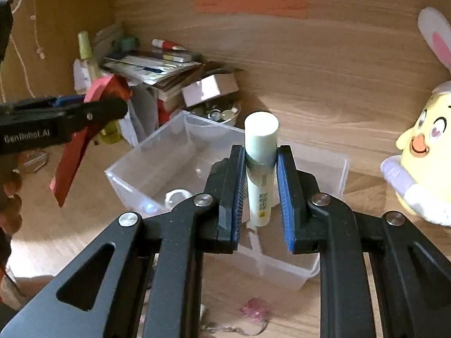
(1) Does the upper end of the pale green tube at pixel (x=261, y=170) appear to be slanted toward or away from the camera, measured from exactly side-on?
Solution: Toward the camera.
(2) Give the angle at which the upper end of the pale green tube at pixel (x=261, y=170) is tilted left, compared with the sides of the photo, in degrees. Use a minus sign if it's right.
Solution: -1
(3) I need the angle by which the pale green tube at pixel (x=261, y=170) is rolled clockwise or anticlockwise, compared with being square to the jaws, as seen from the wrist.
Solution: 0°.
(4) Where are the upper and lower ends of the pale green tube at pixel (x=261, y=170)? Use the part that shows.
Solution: (x=262, y=111) and (x=260, y=228)
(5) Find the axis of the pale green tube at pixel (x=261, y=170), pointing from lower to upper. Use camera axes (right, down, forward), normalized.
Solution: (-0.08, -0.70, -0.71)
